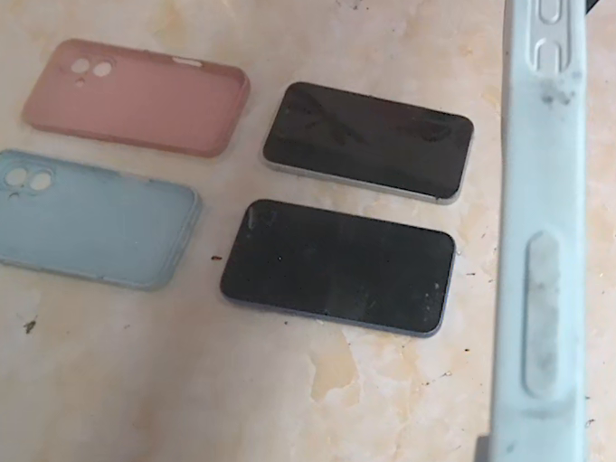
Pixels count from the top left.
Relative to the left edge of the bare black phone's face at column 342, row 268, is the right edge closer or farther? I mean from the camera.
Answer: closer
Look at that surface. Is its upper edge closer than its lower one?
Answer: no
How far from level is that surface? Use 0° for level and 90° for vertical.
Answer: 2 deg
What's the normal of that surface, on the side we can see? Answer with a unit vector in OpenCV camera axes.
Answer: (-0.19, -0.46, -0.87)
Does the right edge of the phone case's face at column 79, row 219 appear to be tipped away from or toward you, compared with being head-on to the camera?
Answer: toward
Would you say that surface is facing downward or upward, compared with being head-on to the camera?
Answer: up
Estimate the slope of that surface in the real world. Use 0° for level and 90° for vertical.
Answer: 1 deg
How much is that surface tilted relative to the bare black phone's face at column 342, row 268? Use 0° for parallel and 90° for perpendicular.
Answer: 1 deg
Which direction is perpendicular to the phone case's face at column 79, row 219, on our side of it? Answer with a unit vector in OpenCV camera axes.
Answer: (-0.21, -0.46, -0.86)
